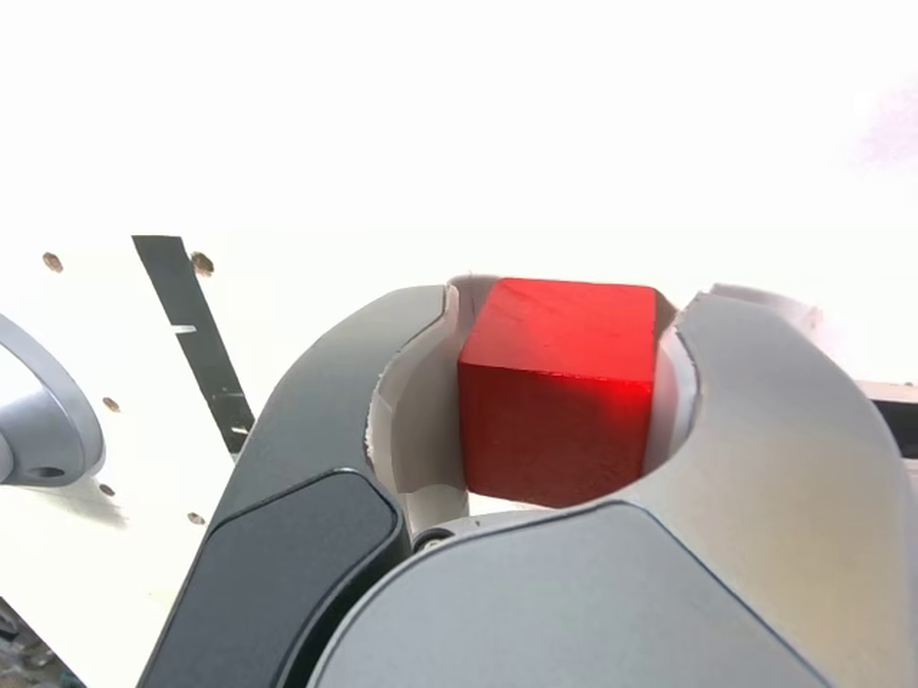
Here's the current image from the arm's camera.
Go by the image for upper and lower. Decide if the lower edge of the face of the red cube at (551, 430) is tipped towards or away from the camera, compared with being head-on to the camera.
away
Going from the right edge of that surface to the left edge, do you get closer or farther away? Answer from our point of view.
farther away
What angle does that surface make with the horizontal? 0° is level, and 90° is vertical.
5 degrees
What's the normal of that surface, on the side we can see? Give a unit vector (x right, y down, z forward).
(-0.28, 0.47, -0.84)
